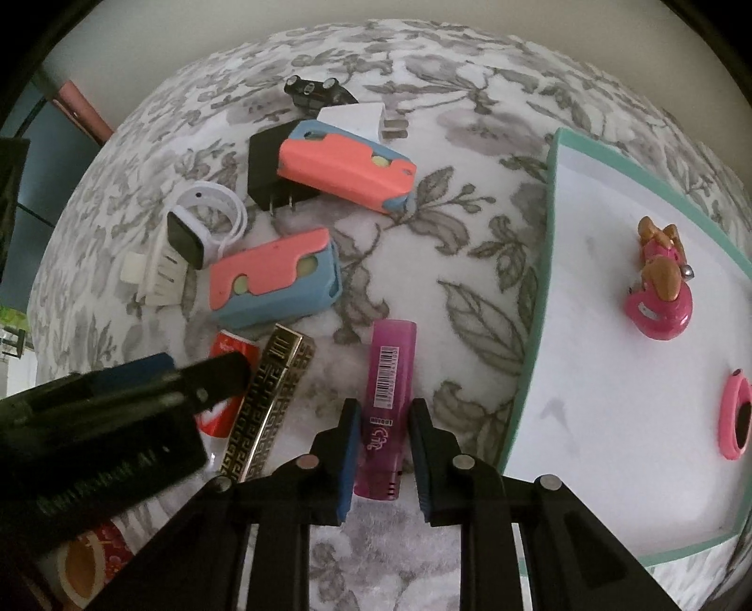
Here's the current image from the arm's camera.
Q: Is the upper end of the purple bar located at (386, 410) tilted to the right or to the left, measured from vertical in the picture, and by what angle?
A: To the right by 4 degrees.
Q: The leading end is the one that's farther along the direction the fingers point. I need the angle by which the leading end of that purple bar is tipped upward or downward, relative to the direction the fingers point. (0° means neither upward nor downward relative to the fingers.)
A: Upward by 64 degrees.
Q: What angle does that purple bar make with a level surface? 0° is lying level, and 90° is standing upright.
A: 1 degree.
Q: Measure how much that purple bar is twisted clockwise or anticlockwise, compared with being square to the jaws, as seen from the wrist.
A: Clockwise by 5 degrees.
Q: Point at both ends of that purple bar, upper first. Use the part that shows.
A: (393, 319) and (379, 500)
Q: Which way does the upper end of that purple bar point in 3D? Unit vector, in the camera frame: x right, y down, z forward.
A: x=0.08, y=-0.96, z=0.28
